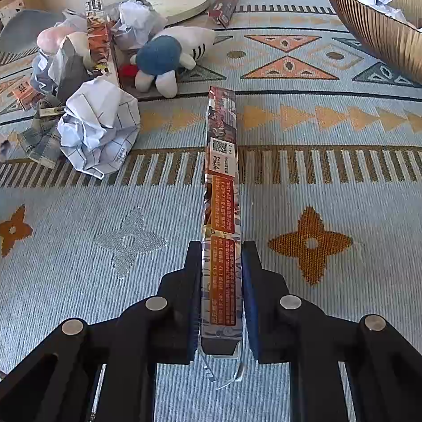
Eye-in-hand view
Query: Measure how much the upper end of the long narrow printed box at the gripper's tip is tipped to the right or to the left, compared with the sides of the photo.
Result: 0 degrees
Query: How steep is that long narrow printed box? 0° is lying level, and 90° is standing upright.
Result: 2 degrees
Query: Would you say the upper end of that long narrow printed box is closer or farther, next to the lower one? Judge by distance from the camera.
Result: farther
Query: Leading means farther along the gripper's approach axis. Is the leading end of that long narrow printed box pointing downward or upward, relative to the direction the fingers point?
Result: up
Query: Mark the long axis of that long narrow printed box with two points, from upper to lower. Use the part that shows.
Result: x=221, y=86 and x=221, y=356
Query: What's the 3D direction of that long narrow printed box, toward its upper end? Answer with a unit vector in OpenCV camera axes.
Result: (0.02, -0.86, 0.51)
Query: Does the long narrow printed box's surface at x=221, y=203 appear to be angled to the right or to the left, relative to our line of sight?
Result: right
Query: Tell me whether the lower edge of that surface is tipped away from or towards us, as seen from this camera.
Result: towards
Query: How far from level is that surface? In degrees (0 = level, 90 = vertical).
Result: 20 degrees
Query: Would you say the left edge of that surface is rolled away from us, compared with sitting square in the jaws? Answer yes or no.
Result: no
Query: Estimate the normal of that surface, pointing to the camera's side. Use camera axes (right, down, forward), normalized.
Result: (0.21, -0.50, -0.84)
